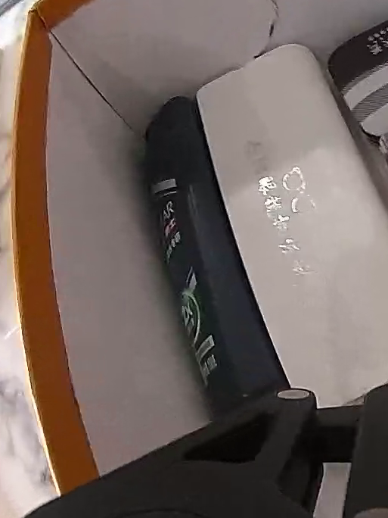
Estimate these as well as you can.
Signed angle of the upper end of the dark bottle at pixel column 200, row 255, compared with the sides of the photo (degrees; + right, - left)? -16
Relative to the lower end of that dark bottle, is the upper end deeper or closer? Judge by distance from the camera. Deeper
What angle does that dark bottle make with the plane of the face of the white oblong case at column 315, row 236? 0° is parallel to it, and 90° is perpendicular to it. 0 degrees
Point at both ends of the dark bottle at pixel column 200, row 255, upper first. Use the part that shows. column 165, row 100 and column 253, row 404
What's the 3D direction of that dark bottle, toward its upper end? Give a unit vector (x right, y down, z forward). x=-0.25, y=-0.82, z=0.52
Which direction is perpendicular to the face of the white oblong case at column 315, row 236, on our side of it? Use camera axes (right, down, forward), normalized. x=-0.42, y=-0.39, z=-0.82
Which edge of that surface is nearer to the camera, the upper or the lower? Lower
